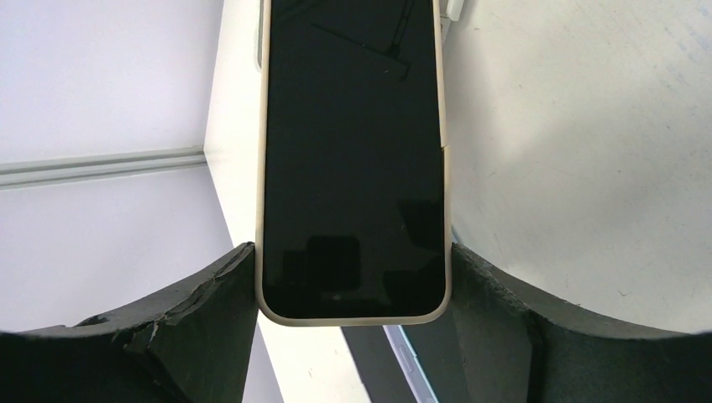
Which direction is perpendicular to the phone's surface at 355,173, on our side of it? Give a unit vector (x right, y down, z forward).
(0.02, -0.05, -1.00)

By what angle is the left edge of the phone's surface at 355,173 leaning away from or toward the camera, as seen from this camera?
Toward the camera by 1 degree.

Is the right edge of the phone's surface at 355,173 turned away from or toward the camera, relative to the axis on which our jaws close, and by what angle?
Away from the camera by 2 degrees.

